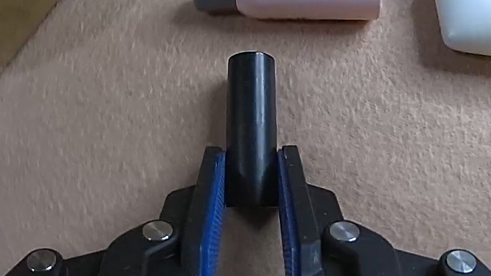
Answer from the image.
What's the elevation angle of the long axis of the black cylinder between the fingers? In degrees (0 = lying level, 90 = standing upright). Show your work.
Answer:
Ends: upper x=250, y=52; lower x=251, y=207
Axis, lower to upper (right, down, forward): [0.00, -0.97, 0.23]
Up: [-0.14, -0.22, -0.97]
Result: 0°
